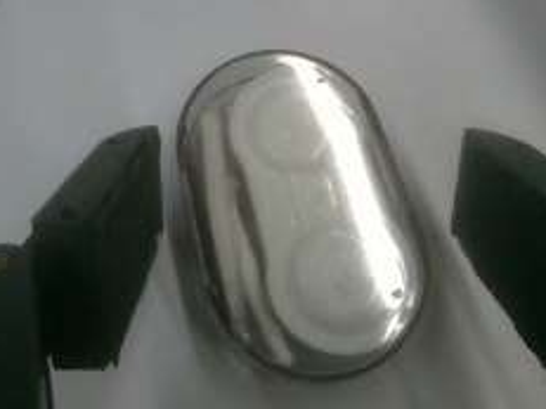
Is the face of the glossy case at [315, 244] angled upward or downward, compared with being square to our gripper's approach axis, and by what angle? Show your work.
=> Normal (right, down, forward): (0.03, -0.31, -0.95)
Fingers: (-0.02, -0.45, 0.89)
Result: Up by 45°.
